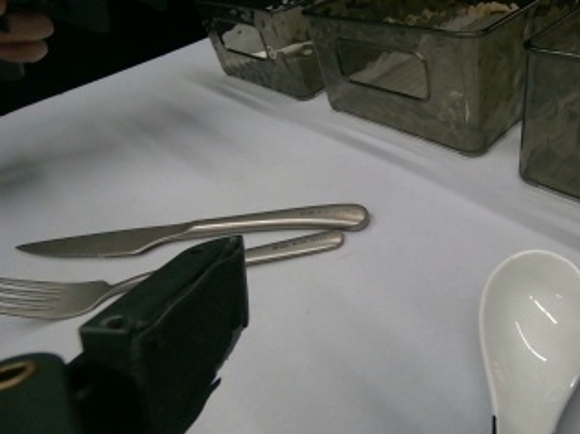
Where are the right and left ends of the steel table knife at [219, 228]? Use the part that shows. [368, 209] and [18, 255]
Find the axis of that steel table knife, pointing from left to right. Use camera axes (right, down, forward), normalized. x=0.93, y=-0.13, z=-0.34
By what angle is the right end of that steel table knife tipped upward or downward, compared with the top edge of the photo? Upward by 7°
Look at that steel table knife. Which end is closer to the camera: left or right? The right end
